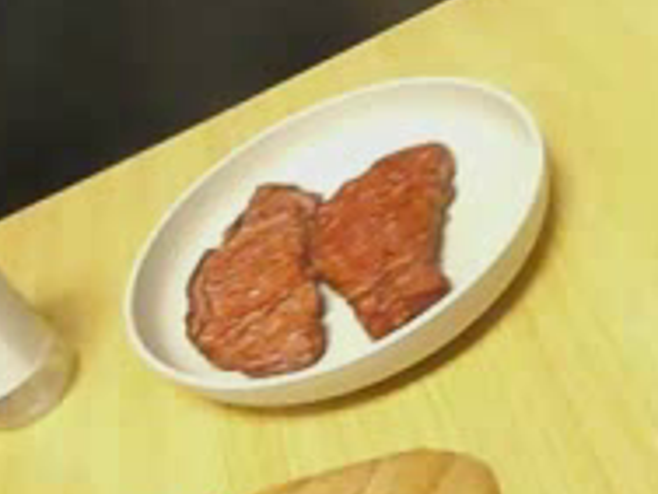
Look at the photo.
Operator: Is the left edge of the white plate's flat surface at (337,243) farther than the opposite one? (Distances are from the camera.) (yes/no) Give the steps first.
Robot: Normal (right, down, forward): (-0.48, -0.67, -0.57)
Result: Yes
